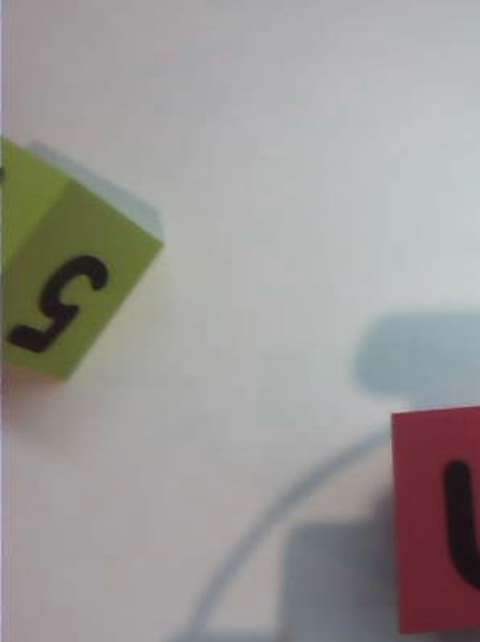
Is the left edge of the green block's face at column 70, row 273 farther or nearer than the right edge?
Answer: nearer
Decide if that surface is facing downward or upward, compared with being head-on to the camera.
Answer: downward
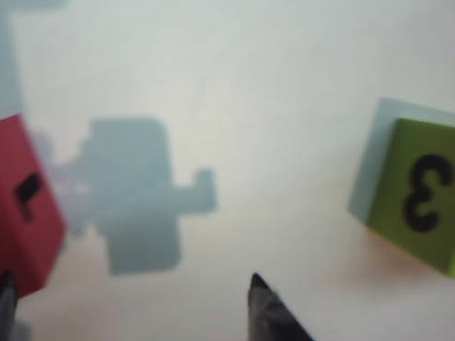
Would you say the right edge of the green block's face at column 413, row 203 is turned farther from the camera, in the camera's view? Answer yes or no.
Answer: no
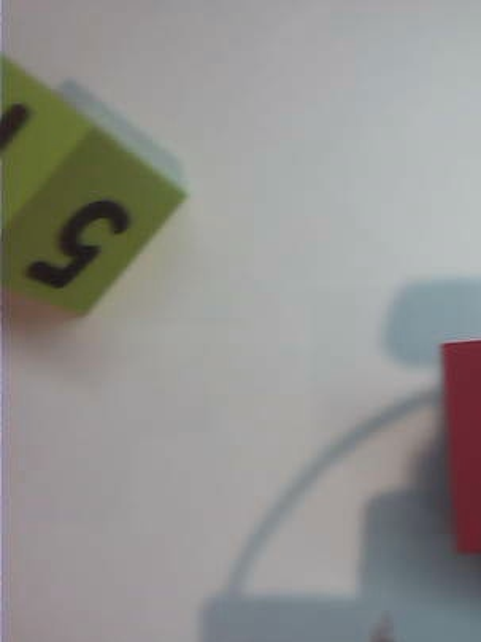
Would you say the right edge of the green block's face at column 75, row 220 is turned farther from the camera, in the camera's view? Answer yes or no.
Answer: yes
